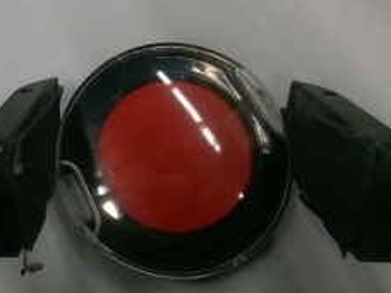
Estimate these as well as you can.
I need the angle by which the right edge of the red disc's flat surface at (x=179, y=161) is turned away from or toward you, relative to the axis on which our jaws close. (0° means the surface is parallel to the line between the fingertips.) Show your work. Normal (right, down, forward): x=0.15, y=-0.22, z=-0.96
Line between the fingertips: x=0.99, y=-0.01, z=0.17
Result: 0°
